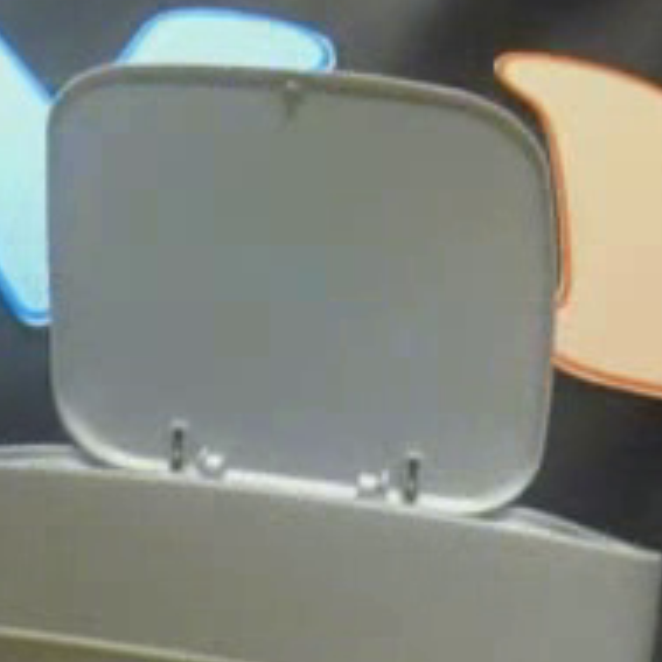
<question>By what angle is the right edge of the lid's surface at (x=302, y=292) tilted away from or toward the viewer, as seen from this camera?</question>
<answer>3° toward the viewer</answer>
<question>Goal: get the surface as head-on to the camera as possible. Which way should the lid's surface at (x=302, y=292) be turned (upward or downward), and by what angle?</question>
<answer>turn it 6° downward</answer>
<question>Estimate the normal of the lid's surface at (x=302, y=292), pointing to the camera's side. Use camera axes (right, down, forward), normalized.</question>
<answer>x=-0.03, y=-0.07, z=-1.00</answer>
